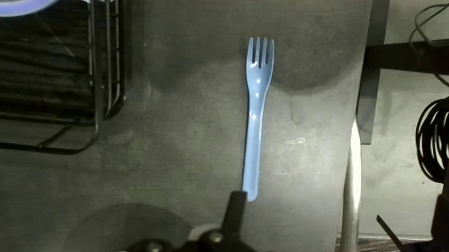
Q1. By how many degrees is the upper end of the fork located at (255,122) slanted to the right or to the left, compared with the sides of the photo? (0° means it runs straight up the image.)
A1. 5 deg right

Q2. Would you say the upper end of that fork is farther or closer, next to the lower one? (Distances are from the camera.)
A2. closer

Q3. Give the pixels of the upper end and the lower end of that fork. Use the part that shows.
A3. (262,38) and (248,201)

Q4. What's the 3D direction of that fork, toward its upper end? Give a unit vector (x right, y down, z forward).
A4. x=0.07, y=-0.98, z=-0.18

